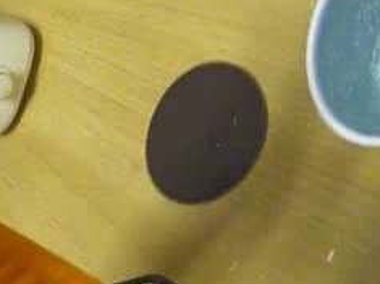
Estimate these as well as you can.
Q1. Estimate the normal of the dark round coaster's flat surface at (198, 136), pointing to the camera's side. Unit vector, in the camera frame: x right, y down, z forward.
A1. [-0.60, 0.00, -0.80]

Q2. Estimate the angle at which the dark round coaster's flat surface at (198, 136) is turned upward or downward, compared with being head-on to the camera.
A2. 0 degrees.

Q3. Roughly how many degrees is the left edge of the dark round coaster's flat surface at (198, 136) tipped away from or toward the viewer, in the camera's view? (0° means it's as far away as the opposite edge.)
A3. Away by 36 degrees.

